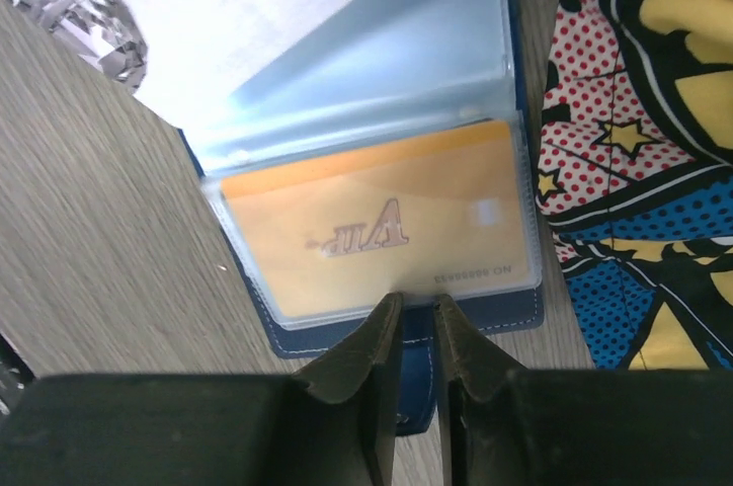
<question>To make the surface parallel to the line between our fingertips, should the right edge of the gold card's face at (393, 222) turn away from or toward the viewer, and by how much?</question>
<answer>Turn it 6 deg away from the viewer</answer>
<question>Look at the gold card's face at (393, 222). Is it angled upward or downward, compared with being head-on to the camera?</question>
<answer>Down</answer>
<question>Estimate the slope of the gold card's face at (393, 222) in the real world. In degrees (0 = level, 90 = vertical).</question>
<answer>3 deg</answer>
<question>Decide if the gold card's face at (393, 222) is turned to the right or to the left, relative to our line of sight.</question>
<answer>Left</answer>
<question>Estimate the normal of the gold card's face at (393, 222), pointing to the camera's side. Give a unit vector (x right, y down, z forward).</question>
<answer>x=-0.21, y=0.47, z=-0.86</answer>
